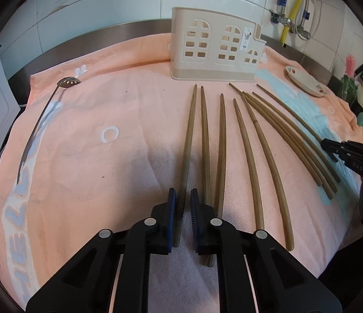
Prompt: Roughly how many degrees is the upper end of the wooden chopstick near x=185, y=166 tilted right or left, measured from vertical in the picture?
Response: Right by 7 degrees.

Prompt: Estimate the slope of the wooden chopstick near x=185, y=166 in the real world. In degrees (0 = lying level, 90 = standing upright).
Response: 1 degree.

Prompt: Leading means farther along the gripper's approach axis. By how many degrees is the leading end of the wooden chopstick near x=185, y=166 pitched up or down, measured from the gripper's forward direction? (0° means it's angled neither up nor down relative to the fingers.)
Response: Up by 40 degrees.

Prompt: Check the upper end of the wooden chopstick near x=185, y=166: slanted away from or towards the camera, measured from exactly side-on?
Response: Away.

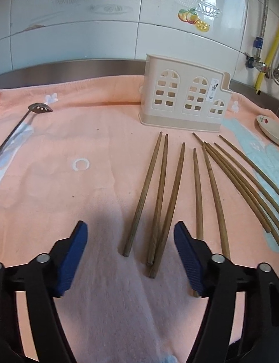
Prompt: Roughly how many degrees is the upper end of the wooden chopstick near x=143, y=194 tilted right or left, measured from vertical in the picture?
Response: Right by 16 degrees.

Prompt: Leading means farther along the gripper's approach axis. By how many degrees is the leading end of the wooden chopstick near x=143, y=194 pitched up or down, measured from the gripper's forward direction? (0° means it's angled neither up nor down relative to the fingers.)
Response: Up by 31 degrees.

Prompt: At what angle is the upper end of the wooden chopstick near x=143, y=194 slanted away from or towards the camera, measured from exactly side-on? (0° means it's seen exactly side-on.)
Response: Away by 46 degrees.

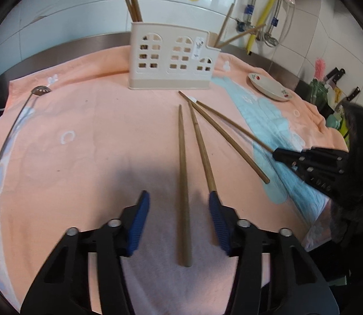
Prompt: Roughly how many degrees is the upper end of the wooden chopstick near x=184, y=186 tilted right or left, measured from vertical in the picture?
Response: Left by 3 degrees.

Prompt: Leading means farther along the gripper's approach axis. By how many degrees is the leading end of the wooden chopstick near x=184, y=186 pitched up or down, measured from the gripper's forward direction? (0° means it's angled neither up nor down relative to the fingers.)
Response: Up by 36 degrees.

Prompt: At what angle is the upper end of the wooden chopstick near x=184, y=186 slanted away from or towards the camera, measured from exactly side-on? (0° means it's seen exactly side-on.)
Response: Away by 38 degrees.

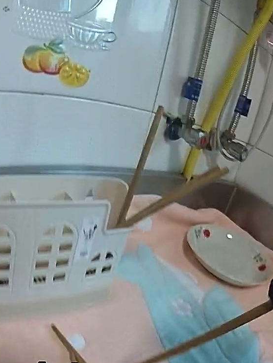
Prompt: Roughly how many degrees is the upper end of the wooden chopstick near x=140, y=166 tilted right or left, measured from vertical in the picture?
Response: Right by 20 degrees.

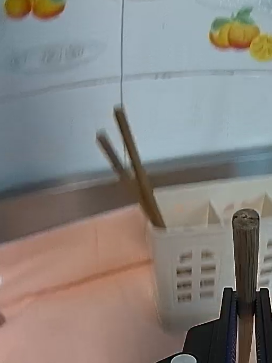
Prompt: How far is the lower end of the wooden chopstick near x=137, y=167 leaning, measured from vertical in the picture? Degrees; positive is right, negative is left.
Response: 19

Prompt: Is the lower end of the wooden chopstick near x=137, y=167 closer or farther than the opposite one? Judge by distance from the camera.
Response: Farther.

